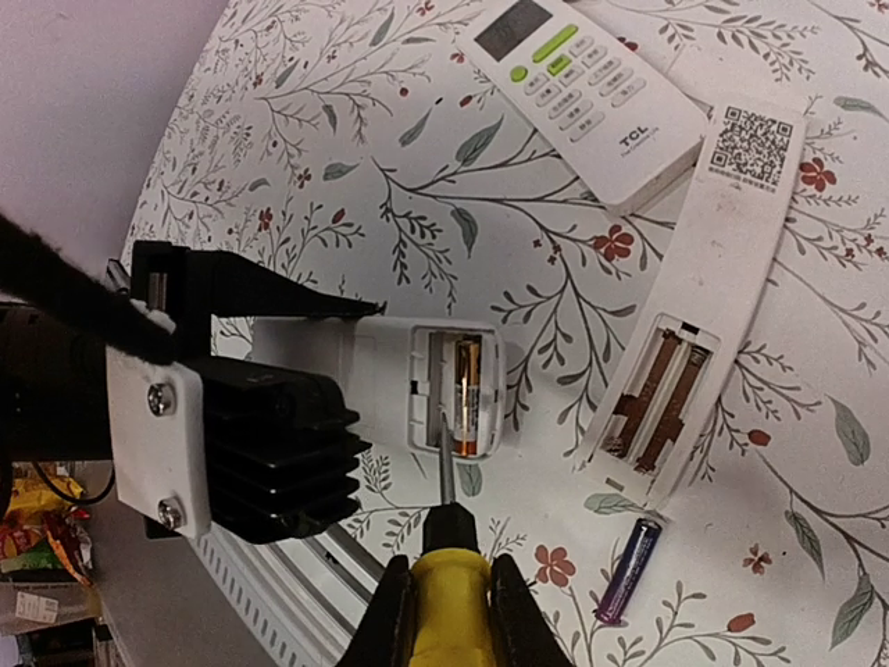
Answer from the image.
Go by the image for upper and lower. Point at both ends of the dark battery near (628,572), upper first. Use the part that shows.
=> (651,519) and (603,623)
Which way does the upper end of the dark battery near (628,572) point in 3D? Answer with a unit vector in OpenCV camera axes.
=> [0.28, -0.96, -0.05]
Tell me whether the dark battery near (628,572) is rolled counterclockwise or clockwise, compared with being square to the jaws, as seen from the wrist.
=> CW.
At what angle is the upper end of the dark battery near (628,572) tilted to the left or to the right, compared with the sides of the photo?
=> 25 degrees right.
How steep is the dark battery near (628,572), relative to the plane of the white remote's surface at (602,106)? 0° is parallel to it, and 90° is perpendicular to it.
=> 0 degrees.
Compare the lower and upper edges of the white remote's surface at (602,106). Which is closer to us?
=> Lower.
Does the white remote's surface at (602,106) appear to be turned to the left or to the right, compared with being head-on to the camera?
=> Left.
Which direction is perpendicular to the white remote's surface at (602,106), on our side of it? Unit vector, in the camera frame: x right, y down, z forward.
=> [-0.56, -0.12, -0.82]
